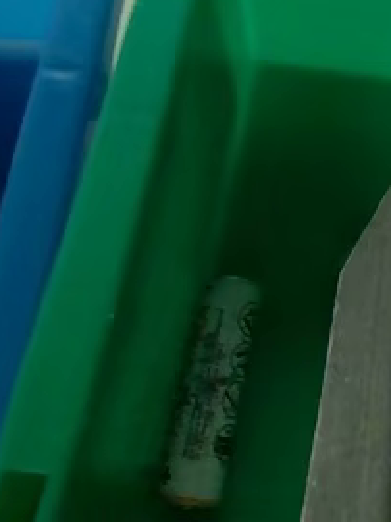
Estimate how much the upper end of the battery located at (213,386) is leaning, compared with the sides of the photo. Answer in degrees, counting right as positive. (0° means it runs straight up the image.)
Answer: 11
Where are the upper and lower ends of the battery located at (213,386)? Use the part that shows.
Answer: (235,277) and (188,507)
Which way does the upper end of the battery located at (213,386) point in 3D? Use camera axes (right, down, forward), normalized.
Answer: x=0.19, y=-0.97, z=0.18
